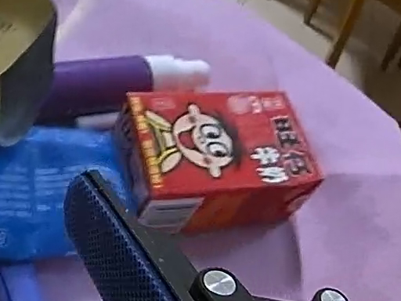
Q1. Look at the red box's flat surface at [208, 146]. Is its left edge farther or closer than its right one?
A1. closer

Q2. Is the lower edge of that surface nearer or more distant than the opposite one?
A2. nearer

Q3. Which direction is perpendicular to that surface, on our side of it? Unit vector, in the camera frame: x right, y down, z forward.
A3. (0.42, -0.59, -0.69)

